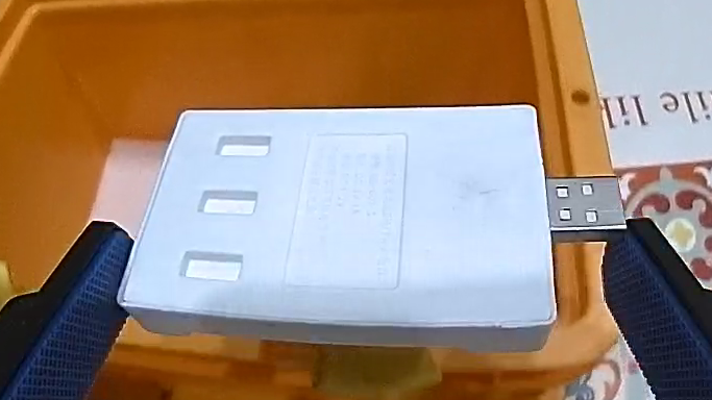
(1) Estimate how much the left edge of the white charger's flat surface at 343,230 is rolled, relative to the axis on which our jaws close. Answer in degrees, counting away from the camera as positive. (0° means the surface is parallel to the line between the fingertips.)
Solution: 5
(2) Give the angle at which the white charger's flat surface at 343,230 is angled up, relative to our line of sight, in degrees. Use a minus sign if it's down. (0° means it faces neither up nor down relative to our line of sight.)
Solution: 28
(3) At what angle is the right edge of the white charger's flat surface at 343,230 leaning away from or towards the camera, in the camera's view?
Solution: towards the camera by 8°
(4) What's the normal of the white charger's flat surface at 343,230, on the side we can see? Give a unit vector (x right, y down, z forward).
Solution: (-0.10, -0.51, -0.86)
